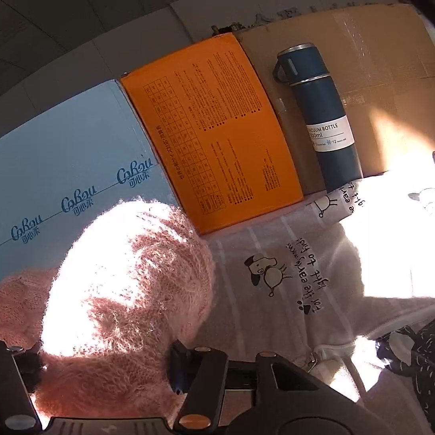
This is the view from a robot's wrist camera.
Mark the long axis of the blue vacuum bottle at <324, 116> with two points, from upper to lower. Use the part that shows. <295, 45> and <343, 191>
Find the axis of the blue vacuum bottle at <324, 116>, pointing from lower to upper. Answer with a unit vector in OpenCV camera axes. [-0.31, -0.89, -0.33]
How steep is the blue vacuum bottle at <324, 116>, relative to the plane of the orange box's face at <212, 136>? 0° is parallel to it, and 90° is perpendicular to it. 3 degrees
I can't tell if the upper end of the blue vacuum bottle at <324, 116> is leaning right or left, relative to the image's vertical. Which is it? left
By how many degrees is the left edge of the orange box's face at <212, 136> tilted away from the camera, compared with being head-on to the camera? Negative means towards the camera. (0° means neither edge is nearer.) -1
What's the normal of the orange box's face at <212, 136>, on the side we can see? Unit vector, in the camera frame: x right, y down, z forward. [0.01, 0.29, -0.96]
